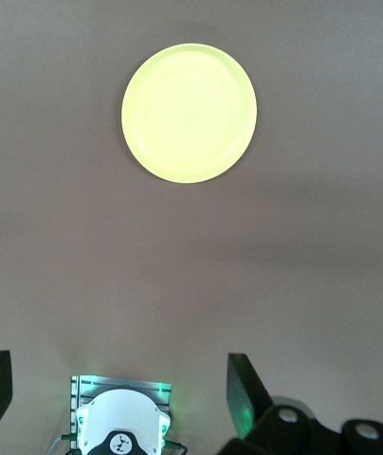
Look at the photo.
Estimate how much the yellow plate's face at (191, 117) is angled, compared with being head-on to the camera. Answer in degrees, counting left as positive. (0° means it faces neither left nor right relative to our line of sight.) -5
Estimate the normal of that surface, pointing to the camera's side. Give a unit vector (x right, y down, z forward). [0.08, 0.37, -0.92]
